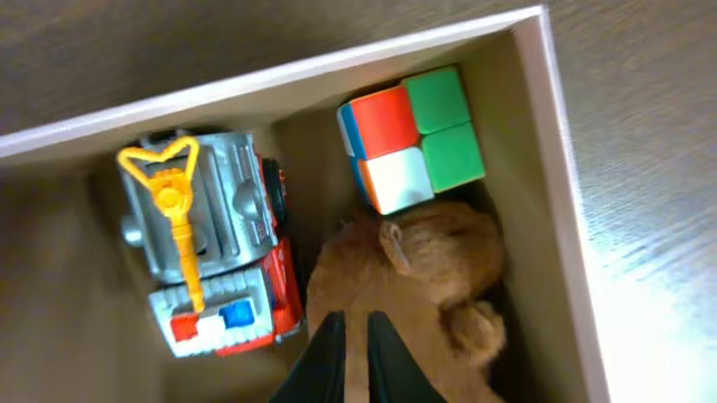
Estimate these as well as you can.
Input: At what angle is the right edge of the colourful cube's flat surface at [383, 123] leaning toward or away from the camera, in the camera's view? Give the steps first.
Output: Normal (right, down, forward): (0.13, 0.13, -0.98)
Result: 12 deg away
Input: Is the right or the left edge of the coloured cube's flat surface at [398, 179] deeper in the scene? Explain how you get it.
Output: Normal (right, down, forward): (0.13, 0.12, -0.98)
Result: right
